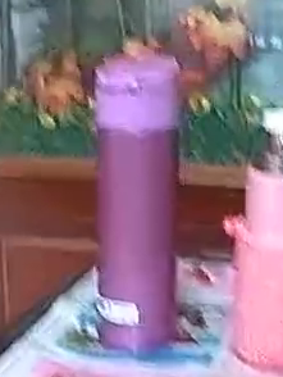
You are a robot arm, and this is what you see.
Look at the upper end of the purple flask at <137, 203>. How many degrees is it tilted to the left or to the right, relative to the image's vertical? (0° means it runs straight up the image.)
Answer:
0 degrees.
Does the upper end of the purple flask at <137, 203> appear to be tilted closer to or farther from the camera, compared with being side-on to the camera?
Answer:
Closer.
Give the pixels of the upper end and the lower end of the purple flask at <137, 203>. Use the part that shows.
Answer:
<137, 53> and <135, 353>
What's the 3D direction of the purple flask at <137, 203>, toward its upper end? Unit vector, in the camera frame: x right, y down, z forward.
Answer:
x=0.01, y=-0.98, z=-0.20
